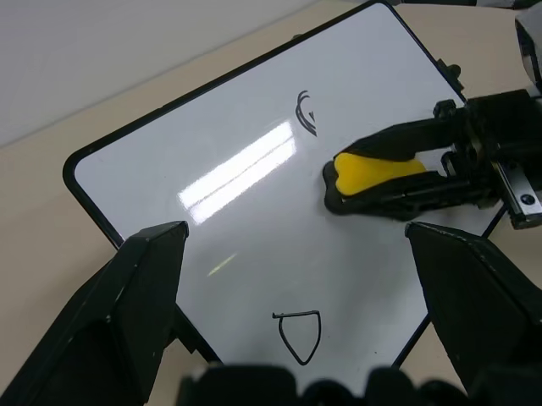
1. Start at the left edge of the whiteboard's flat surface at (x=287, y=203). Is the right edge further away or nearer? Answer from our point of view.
further away
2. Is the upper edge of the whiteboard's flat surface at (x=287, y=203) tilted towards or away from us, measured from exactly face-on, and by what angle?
away by 17°
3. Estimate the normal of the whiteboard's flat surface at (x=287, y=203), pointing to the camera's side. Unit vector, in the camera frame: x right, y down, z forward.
x=0.34, y=-0.27, z=-0.90
